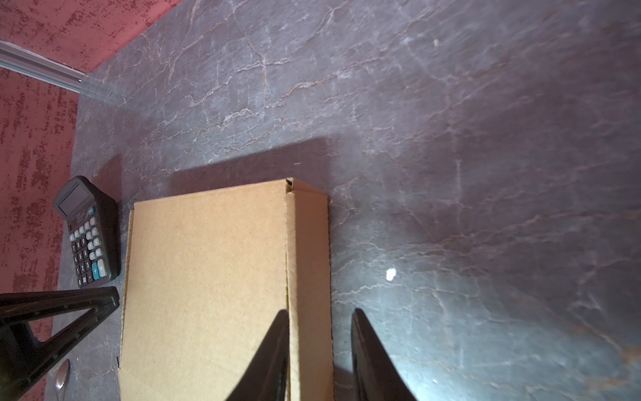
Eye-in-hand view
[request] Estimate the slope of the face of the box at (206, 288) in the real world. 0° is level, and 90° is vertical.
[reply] 1 degree
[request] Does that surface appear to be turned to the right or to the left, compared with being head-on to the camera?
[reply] left
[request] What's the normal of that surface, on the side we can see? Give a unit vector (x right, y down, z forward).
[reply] [-0.49, -0.07, -0.87]
